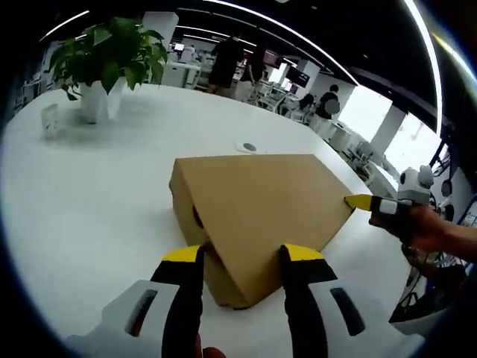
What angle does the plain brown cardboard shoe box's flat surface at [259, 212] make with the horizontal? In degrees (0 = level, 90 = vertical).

3 degrees

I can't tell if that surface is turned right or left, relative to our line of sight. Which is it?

right

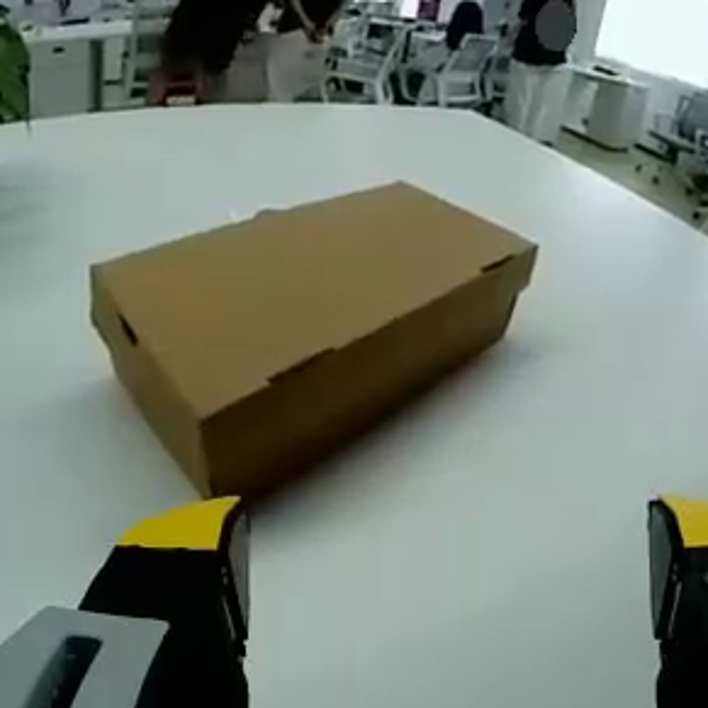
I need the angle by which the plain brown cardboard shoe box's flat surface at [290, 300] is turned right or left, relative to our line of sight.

2 degrees right

